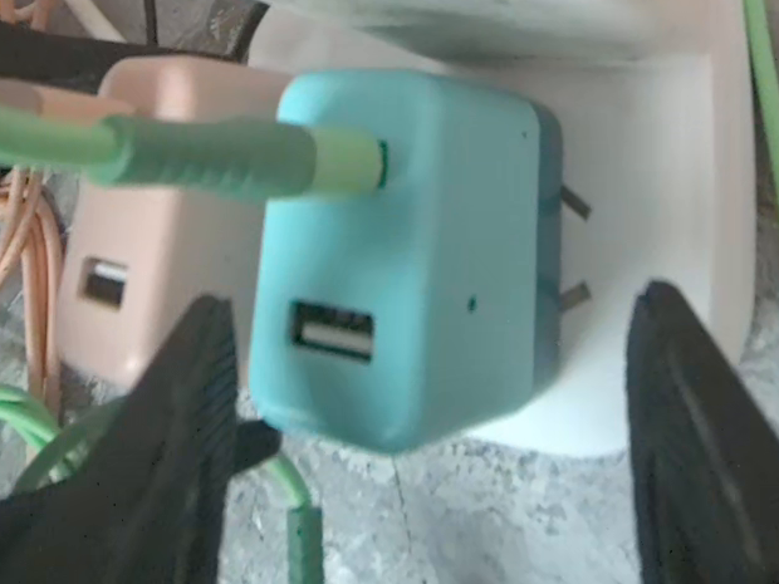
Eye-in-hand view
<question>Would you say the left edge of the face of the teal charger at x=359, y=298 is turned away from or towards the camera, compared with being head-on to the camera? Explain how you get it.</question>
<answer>Normal (right, down, forward): x=-0.52, y=0.09, z=-0.85
Result: away</answer>
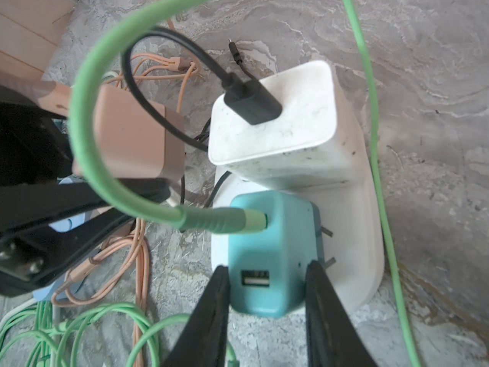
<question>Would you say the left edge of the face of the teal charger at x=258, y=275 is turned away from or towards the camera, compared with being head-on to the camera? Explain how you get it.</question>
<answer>Normal (right, down, forward): x=-0.44, y=-0.13, z=-0.89
Result: away</answer>
